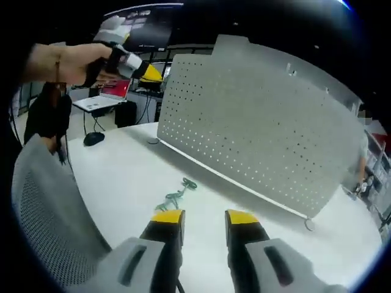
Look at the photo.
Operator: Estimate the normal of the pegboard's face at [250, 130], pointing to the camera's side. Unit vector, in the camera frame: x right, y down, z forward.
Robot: x=-0.55, y=0.23, z=-0.81
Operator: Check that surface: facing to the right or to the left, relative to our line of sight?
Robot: Left
